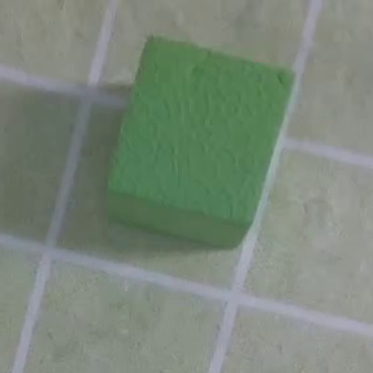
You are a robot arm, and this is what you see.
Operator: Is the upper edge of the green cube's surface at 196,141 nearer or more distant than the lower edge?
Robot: More distant
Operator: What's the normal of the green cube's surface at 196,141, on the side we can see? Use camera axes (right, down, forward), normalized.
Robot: (0.06, -0.23, -0.97)
